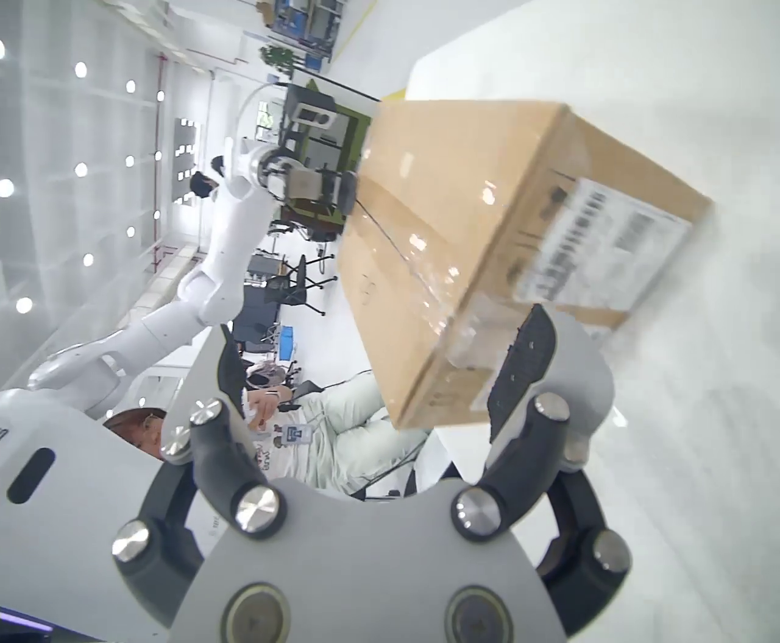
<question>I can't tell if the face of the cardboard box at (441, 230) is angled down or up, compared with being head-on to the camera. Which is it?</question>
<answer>Up.</answer>
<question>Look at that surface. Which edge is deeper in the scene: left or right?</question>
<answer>The left edge.</answer>
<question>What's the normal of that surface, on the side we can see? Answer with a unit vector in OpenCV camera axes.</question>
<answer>x=-0.90, y=-0.08, z=-0.42</answer>
